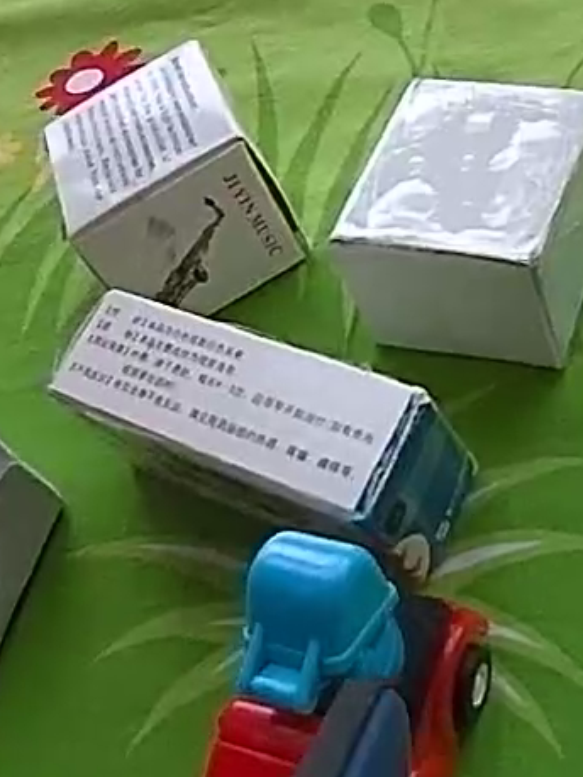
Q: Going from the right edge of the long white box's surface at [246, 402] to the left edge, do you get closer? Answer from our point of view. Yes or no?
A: no
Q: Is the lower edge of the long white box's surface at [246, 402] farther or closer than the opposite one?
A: closer
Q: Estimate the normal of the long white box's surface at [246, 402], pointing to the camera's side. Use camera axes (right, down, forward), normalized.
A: [-0.37, -0.49, -0.79]
